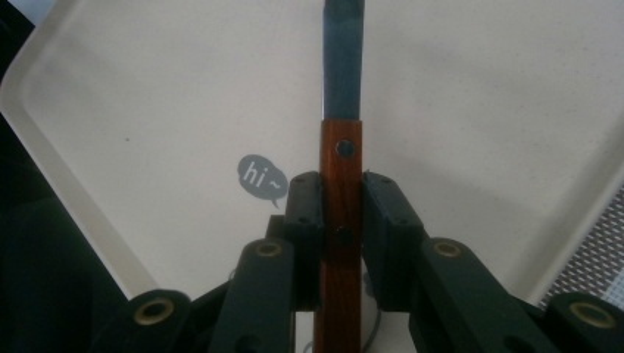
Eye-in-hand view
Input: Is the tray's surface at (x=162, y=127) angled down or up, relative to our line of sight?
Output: up
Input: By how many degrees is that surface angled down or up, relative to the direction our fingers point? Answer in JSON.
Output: {"direction": "up", "degrees": 34}
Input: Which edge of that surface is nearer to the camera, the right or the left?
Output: the right edge
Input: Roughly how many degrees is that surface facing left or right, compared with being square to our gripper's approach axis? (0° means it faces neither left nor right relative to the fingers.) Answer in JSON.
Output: {"direction": "left", "degrees": 26}
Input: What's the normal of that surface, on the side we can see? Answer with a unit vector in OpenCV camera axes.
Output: (-0.37, -0.25, -0.89)
